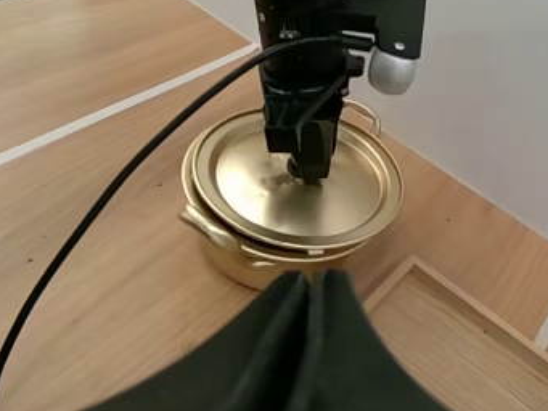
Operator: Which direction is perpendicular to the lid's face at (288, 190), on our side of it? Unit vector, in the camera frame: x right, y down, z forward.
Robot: x=0.14, y=-0.69, z=-0.71
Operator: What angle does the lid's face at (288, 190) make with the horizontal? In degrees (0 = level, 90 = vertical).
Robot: 1 deg
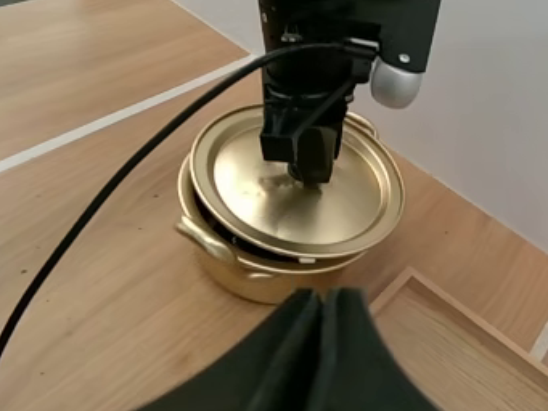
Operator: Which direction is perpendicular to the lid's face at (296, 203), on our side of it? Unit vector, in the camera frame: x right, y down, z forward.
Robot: x=0.24, y=-0.66, z=-0.71
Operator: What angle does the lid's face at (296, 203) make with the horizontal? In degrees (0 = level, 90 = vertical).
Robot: 5 deg
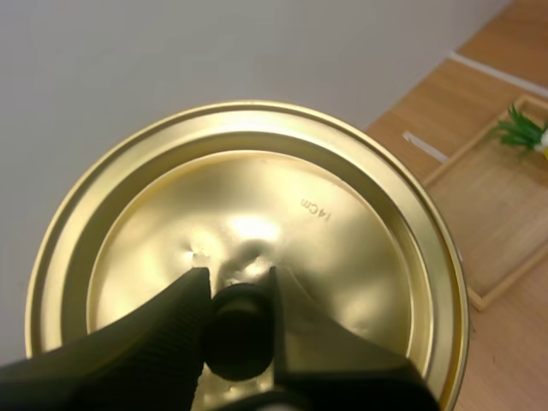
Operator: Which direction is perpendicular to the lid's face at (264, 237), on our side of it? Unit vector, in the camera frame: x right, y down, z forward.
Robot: x=0.03, y=-0.05, z=-1.00
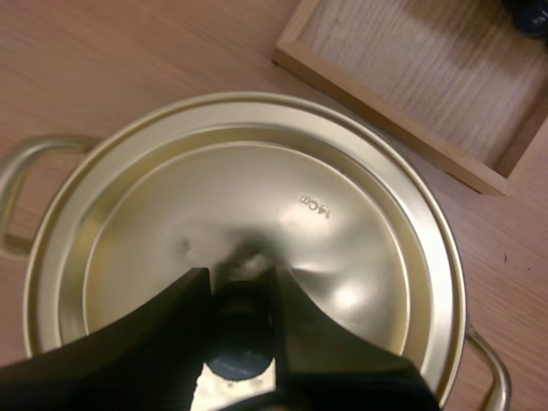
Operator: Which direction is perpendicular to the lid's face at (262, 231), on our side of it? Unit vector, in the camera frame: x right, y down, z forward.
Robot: x=0.00, y=0.06, z=-1.00
